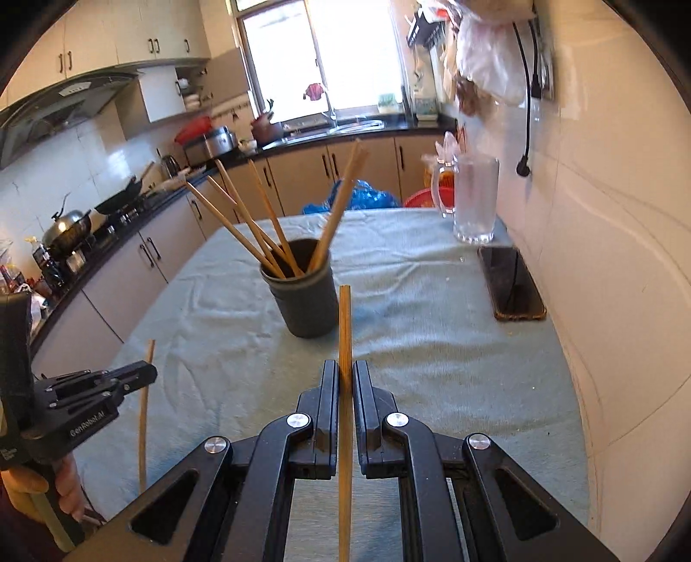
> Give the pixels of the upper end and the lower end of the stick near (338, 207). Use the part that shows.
(365, 142) and (313, 274)
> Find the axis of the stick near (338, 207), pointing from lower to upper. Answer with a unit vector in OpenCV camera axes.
x=0.36, y=-0.81, z=-0.46
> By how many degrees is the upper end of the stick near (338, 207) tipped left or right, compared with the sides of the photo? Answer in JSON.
{"direction": "right", "degrees": 22}
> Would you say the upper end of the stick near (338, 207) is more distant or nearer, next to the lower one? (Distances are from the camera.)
Nearer
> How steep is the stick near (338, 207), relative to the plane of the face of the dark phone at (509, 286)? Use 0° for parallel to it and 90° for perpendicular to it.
55 deg
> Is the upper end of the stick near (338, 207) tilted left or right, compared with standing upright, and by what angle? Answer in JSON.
{"direction": "right", "degrees": 31}
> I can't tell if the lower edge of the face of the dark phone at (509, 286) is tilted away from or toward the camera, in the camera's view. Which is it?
Toward
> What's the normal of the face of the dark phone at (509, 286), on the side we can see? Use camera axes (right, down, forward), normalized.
x=-0.21, y=-0.76, z=-0.61
